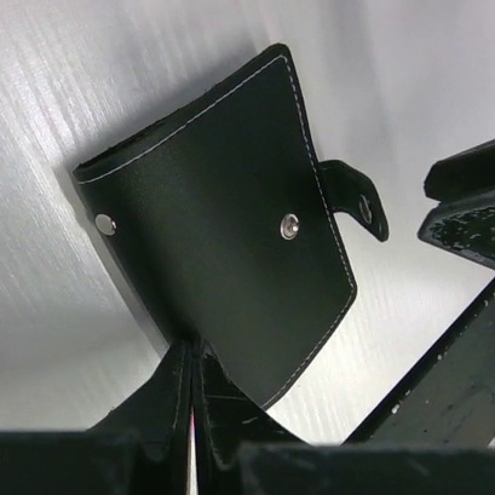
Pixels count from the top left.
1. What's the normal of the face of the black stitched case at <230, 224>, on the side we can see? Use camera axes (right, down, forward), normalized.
x=0.65, y=0.18, z=-0.74
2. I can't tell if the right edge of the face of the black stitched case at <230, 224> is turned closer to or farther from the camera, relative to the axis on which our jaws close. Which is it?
Farther.
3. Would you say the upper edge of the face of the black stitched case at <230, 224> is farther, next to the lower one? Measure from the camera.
No.
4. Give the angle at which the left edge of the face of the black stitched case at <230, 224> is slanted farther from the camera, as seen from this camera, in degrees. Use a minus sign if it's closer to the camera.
-39
